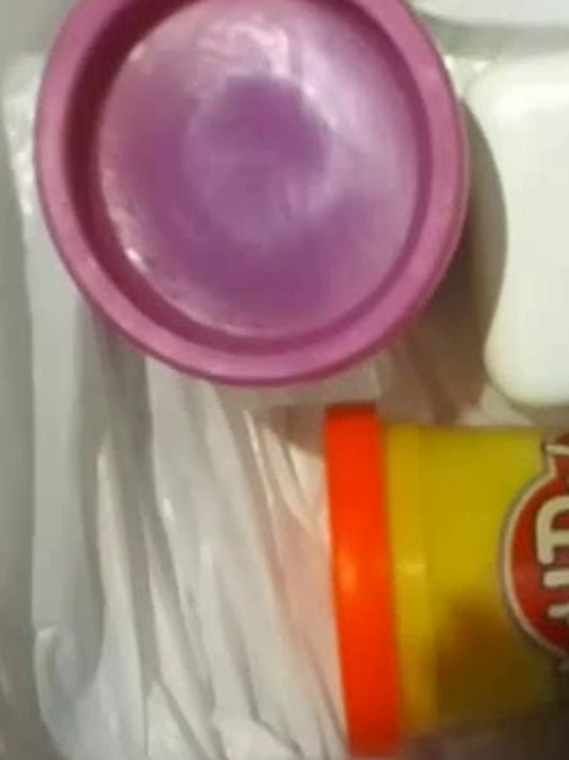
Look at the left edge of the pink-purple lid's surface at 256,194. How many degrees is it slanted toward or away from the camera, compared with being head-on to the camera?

12 deg away from the camera

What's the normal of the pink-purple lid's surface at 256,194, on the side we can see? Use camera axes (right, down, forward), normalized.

[-0.20, 0.06, -0.98]

